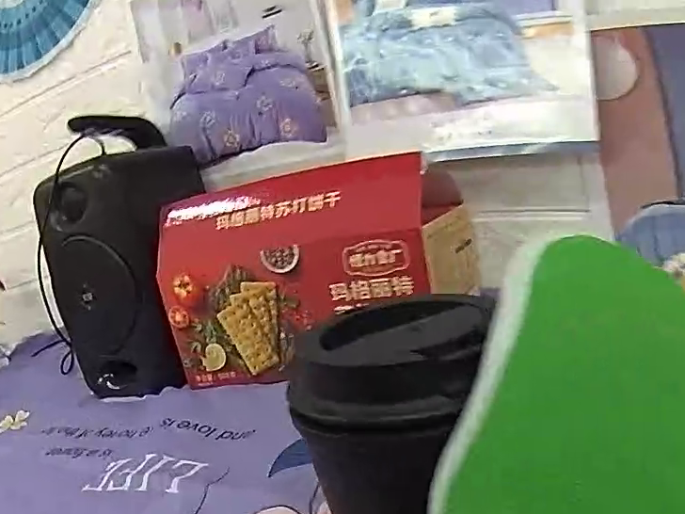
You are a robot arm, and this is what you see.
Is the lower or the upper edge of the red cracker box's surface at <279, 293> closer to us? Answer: The upper edge.
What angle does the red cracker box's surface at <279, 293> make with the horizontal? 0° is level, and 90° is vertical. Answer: 87 deg.
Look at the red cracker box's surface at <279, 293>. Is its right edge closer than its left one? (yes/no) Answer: Yes.
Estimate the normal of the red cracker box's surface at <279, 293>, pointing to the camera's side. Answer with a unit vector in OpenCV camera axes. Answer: x=-0.41, y=0.19, z=-0.89
